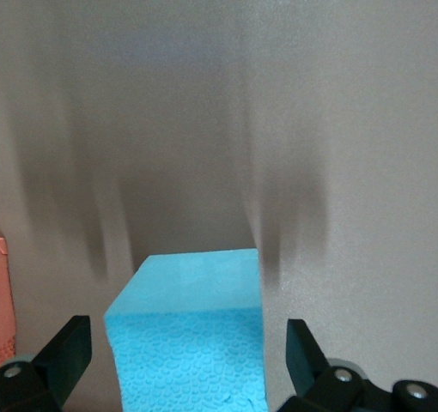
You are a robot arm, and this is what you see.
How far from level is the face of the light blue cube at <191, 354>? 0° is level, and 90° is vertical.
8 deg.
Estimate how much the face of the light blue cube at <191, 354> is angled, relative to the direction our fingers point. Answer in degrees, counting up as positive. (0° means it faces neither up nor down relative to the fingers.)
-5
